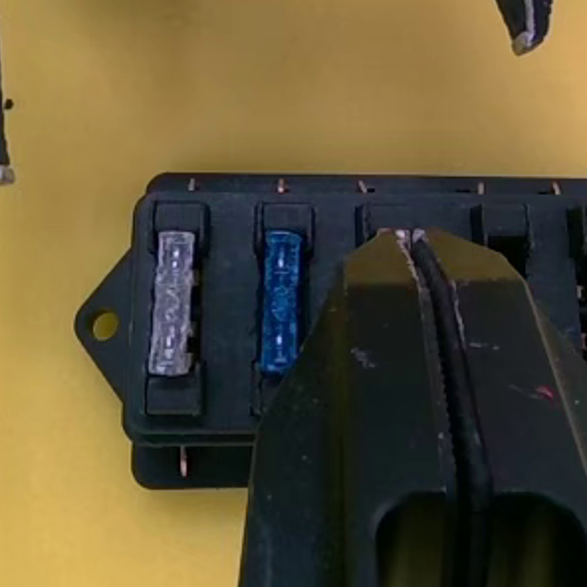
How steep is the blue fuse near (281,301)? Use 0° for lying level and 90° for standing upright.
0 degrees
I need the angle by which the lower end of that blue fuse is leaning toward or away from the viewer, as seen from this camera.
toward by 6 degrees
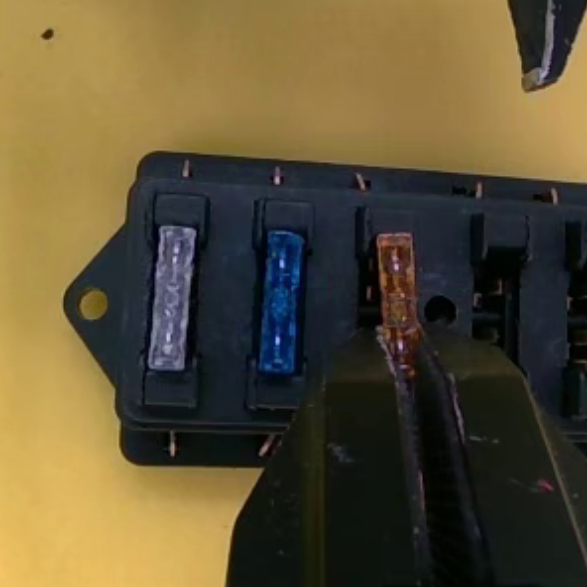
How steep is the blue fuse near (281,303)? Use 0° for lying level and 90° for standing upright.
2 degrees
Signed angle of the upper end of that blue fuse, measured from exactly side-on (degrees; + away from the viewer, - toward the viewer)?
6
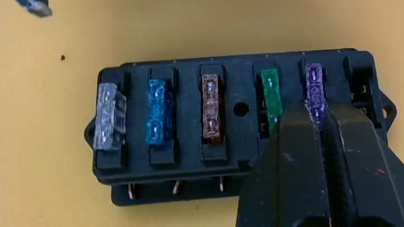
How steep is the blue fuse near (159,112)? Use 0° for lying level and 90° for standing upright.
1 degree
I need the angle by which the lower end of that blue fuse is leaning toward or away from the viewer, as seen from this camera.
toward by 13 degrees
